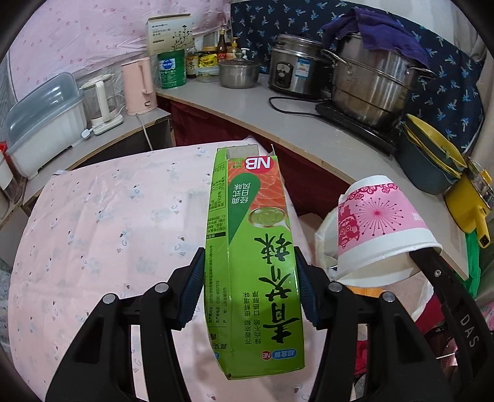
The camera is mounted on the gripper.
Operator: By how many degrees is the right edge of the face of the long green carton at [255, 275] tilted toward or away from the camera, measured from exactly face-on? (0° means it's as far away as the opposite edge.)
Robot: 6 deg toward the camera
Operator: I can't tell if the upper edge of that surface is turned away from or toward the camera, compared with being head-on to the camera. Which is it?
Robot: away from the camera
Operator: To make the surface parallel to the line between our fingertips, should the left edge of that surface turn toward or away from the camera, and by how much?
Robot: turn it 9 deg toward the camera
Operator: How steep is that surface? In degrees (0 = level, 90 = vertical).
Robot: 14 deg
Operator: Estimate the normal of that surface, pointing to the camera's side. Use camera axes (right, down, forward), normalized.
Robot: [-0.14, -0.52, -0.84]
